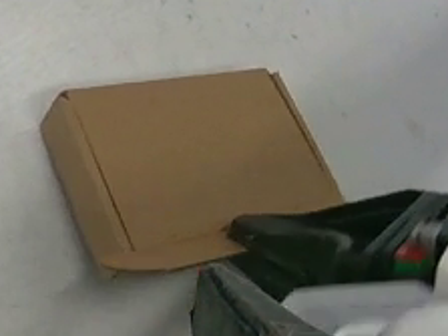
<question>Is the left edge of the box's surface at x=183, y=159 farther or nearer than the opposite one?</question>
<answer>Nearer.</answer>
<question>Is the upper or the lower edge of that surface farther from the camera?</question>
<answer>The upper edge.</answer>
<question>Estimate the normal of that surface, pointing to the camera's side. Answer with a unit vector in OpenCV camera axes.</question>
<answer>(0.54, -0.41, -0.74)</answer>
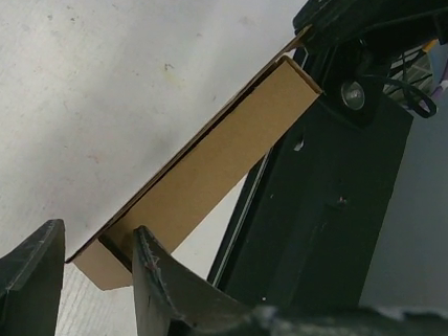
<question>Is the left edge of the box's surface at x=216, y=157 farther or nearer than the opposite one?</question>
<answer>Nearer.</answer>
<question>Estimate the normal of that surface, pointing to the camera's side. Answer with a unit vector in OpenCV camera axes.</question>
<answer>(0.50, -0.18, -0.85)</answer>
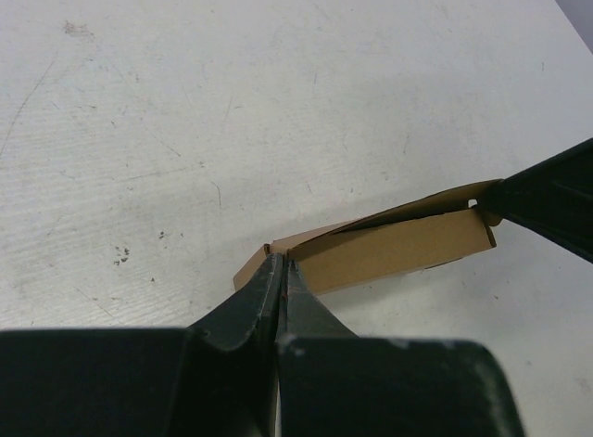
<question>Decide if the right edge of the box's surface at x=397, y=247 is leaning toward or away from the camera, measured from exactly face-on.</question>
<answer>Away from the camera.</answer>
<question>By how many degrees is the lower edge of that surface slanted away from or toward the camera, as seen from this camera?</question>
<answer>0°.</answer>
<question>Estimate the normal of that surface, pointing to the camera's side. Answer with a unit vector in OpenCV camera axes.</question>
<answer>(0.33, -0.07, -0.94)</answer>
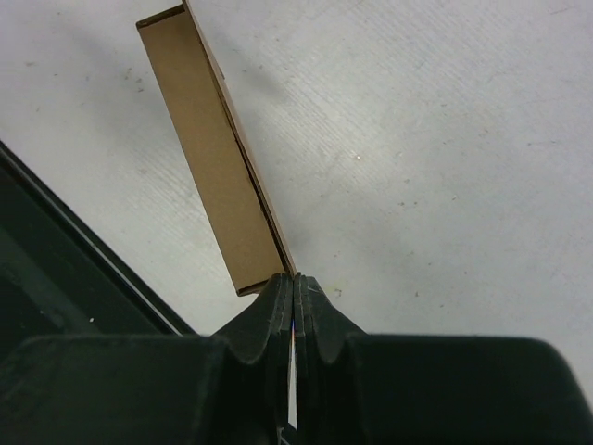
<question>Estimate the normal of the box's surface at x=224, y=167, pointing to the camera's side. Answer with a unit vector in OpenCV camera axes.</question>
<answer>(-0.08, 0.04, -1.00)</answer>
